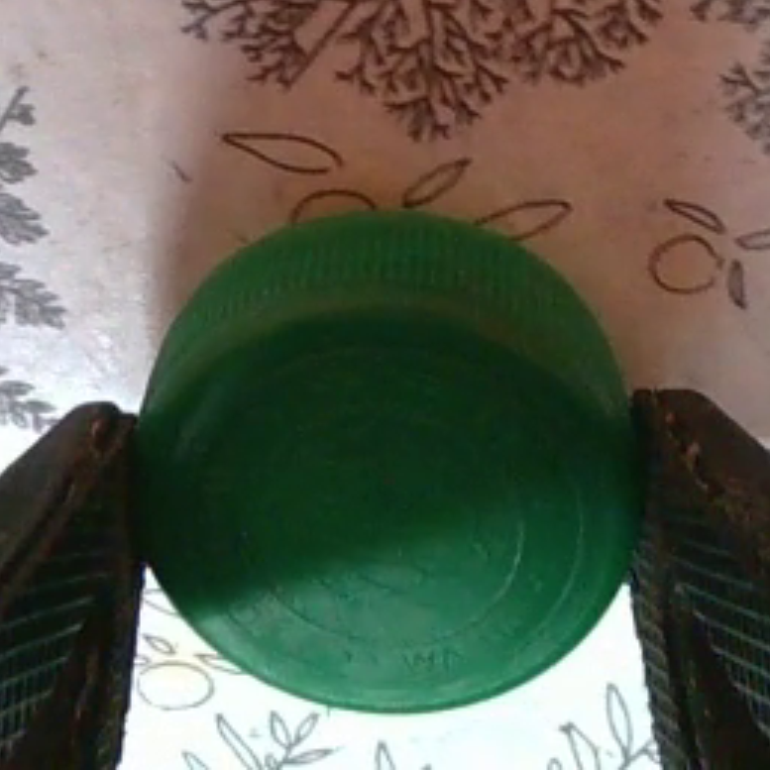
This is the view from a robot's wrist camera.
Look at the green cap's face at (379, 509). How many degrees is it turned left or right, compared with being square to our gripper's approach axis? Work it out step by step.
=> Normal (right, down, forward): x=-0.05, y=0.51, z=-0.86
Fingers: x=-0.01, y=-0.67, z=0.74
Result: 3° left.
